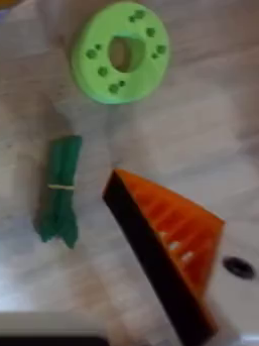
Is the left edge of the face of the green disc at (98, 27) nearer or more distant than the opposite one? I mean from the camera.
Nearer.

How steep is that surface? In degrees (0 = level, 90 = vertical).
0°.

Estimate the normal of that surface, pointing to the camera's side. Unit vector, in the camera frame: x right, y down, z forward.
(0.61, -0.06, -0.79)

